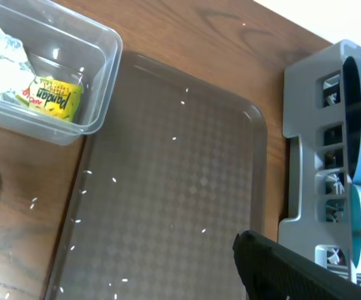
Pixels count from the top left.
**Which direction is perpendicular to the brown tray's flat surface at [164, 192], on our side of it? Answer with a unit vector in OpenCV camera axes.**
x=0.54, y=-0.24, z=-0.81

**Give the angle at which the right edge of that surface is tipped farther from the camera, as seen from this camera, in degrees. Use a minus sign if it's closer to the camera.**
30

